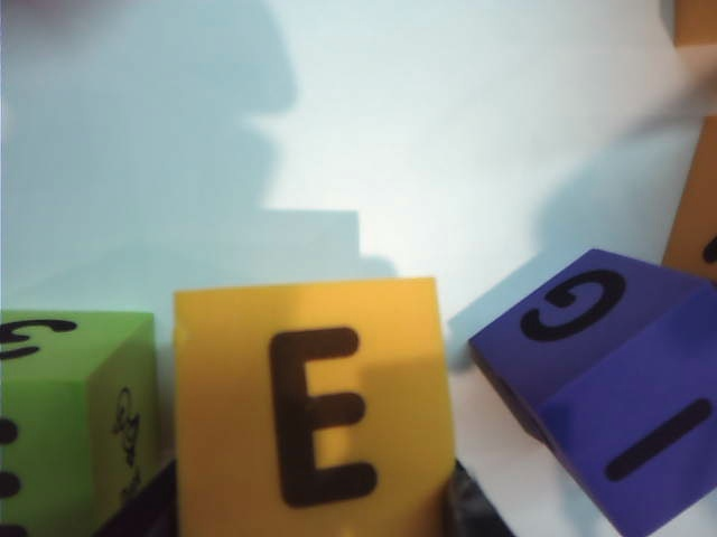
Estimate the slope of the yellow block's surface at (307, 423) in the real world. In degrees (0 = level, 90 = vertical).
24°.
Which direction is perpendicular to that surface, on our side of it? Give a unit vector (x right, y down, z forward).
x=0.21, y=-0.21, z=-0.96
